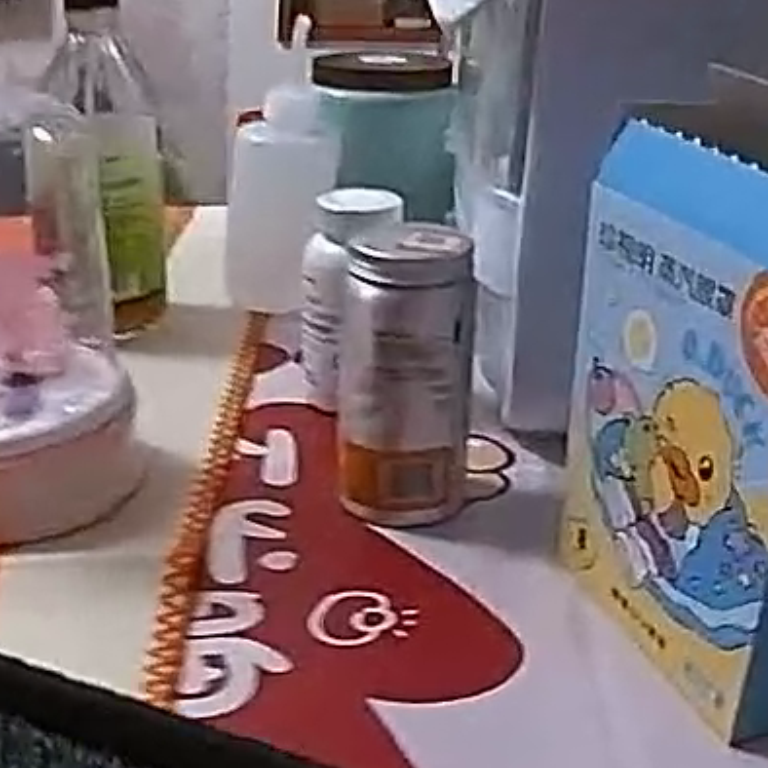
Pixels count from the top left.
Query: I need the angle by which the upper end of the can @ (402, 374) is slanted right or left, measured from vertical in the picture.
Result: 3° right
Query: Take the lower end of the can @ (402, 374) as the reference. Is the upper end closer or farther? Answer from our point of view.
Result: closer
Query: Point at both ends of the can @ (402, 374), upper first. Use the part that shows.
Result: (413, 223) and (394, 525)
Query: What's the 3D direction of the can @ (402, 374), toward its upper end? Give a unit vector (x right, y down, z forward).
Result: [0.04, -0.93, -0.36]
